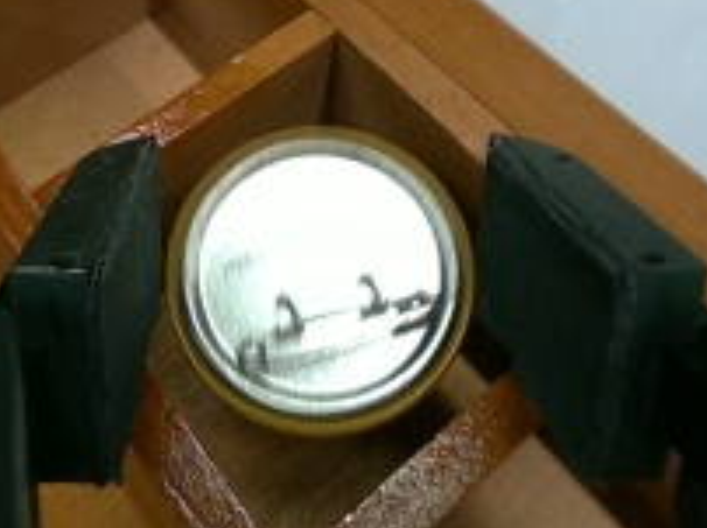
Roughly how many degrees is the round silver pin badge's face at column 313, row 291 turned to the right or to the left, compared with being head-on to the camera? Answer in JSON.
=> {"direction": "right", "degrees": 4}
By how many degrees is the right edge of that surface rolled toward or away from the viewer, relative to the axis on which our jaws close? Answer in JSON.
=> {"direction": "toward", "degrees": 1}
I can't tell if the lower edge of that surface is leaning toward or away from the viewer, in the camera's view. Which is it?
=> Toward
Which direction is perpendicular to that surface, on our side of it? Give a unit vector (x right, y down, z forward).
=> [0.11, -0.25, -0.96]
